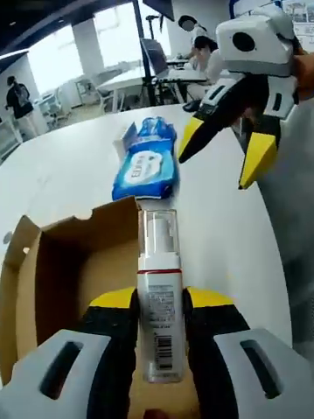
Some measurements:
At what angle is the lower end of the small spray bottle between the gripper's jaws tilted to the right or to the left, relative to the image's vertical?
2° to the right
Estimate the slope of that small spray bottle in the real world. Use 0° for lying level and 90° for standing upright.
16°
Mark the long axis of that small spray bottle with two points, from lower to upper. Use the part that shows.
(164, 382) and (157, 210)
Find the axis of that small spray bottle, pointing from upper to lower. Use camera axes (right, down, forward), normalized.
(0.03, 0.91, -0.40)
